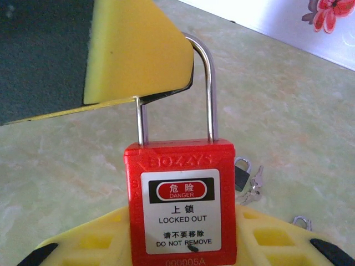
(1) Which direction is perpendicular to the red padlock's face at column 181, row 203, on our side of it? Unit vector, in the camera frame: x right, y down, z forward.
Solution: (0.06, 0.02, -1.00)
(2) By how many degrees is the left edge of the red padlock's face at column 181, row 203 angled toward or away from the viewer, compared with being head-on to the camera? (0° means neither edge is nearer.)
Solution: 4° toward
